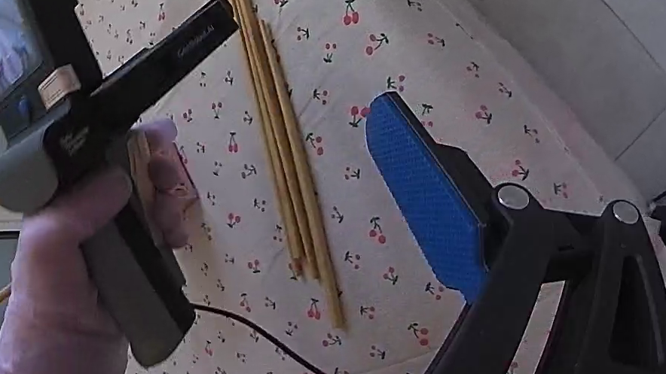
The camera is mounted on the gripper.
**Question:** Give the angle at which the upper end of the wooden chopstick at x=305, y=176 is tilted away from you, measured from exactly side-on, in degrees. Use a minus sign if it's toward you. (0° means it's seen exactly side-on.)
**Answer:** 2

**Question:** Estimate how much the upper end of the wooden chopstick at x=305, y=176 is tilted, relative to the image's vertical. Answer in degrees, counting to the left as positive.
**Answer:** 14

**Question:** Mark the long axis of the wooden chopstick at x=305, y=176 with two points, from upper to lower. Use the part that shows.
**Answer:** x=264, y=21 and x=338, y=330

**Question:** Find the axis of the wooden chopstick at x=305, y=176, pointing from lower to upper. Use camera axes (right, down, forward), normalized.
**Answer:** (-0.26, -0.97, 0.00)

